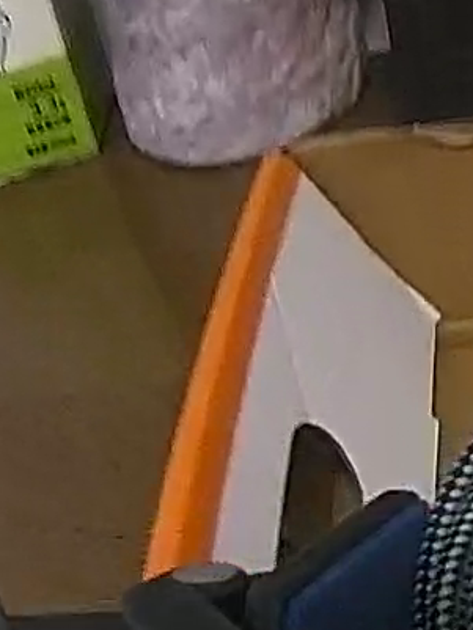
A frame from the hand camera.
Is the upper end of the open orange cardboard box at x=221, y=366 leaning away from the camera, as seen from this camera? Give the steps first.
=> Ends: upper x=281, y=152; lower x=173, y=583
Axis, lower to upper (right, down, forward): (0.17, -0.61, 0.78)
Result: Yes.
